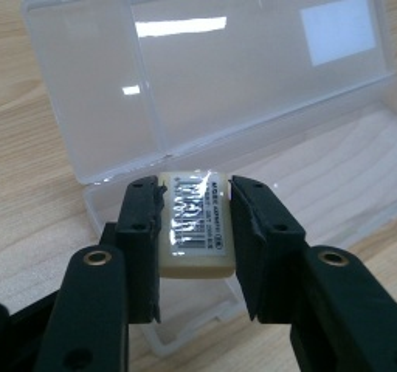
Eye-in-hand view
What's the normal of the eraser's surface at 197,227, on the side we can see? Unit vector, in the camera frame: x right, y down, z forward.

(0.11, -0.58, -0.81)

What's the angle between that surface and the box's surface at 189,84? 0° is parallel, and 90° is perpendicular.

49 degrees.

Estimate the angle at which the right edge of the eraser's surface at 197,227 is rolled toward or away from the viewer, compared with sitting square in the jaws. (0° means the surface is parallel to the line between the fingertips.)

Away by 1 degree.

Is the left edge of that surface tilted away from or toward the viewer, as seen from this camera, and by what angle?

Toward by 7 degrees.

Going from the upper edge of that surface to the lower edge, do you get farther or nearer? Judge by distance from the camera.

Nearer.

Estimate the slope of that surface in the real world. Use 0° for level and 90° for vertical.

5 degrees.

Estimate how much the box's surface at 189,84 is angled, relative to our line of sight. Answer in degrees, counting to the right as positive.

32

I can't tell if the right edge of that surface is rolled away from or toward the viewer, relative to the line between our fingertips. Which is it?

Away.

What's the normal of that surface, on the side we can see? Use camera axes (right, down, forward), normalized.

(0.54, 0.13, -0.83)

